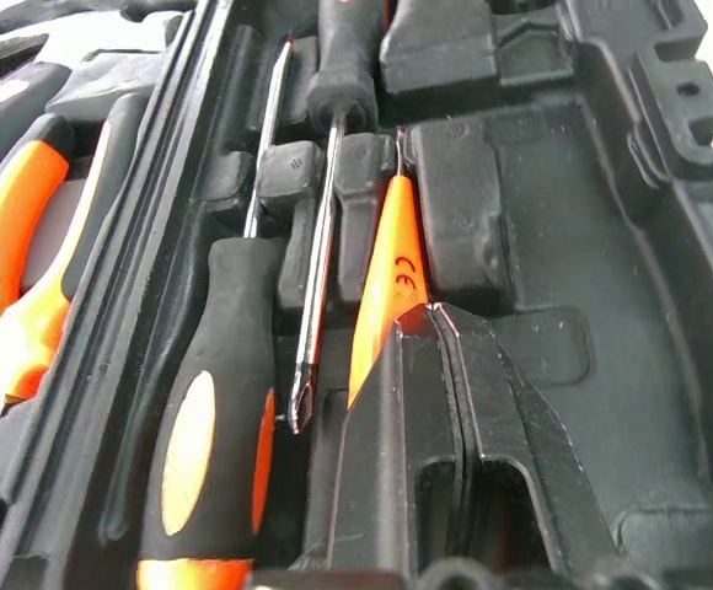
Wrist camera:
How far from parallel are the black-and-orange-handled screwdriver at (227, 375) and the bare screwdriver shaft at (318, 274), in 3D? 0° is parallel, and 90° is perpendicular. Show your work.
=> Ends: lower (188, 589); upper (262, 190)
Axis, upper to lower (right, down, forward): x=-0.05, y=0.86, z=-0.50
Other ends: upper (338, 112); lower (298, 433)
Other axis, lower to upper: x=0.07, y=-0.89, z=0.44
Result: 4°
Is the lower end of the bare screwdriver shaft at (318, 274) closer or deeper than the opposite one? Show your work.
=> Ends: lower (298, 433); upper (338, 112)
Axis, upper to lower (right, down, forward): x=-0.07, y=0.89, z=-0.44
Result: closer
